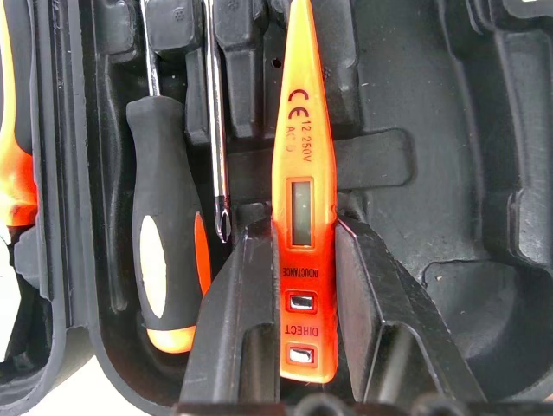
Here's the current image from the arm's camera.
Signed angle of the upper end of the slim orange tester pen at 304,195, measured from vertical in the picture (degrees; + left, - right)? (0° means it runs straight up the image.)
1

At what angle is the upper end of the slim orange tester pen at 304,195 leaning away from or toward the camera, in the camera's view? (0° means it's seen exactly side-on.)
Away from the camera by 6°.

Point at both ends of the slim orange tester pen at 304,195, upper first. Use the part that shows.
299,0 and 309,383

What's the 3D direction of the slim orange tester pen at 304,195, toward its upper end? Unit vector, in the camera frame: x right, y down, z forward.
(-0.02, -1.00, 0.05)

